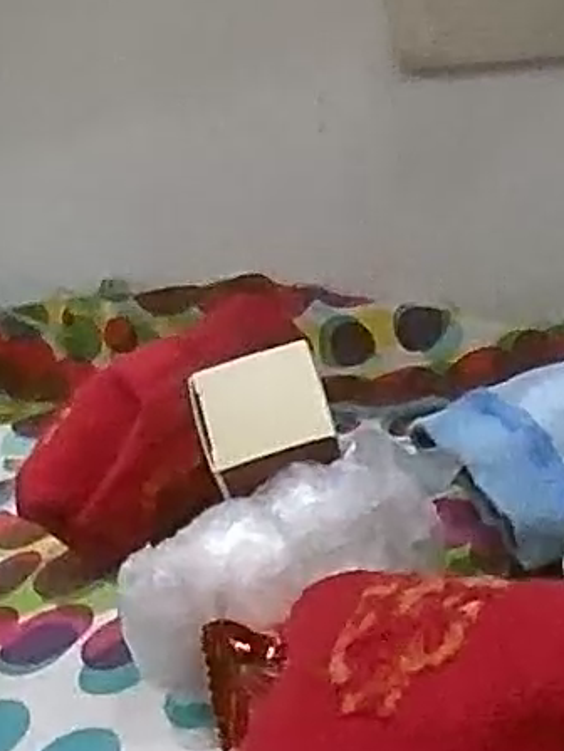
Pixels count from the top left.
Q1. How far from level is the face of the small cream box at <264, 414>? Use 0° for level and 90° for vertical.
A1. 40 degrees

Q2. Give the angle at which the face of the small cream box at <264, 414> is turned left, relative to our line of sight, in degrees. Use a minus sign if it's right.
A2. 10

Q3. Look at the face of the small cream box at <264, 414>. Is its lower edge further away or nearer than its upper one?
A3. nearer

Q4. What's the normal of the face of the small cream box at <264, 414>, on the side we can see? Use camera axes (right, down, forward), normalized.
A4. (-0.13, -0.51, -0.85)

